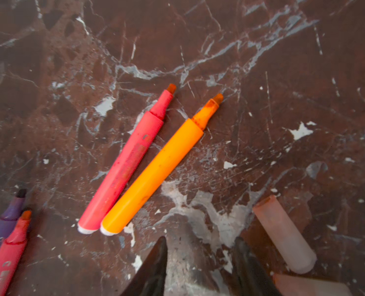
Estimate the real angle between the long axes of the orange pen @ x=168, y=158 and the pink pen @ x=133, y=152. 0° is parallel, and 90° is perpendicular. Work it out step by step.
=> Ends: upper x=222, y=94; lower x=103, y=234
Axis, lower to upper (right, down, forward): (0.67, -0.74, -0.12)
Other ends: upper x=175, y=85; lower x=82, y=233
Other axis, lower to upper: (0.55, -0.83, -0.06)
Result: 9 degrees
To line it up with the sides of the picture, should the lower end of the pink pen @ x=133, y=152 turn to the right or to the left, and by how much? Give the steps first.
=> Ends: lower x=82, y=233; upper x=175, y=85
Result: turn it to the right by 32 degrees
